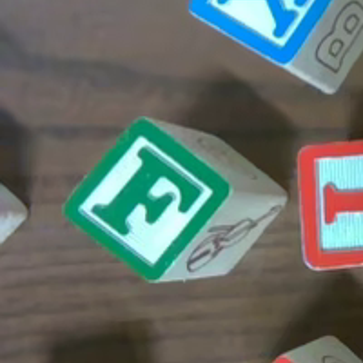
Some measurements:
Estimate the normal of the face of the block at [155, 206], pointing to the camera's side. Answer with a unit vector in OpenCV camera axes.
x=-0.52, y=-0.10, z=-0.85
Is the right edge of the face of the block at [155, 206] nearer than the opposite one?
yes
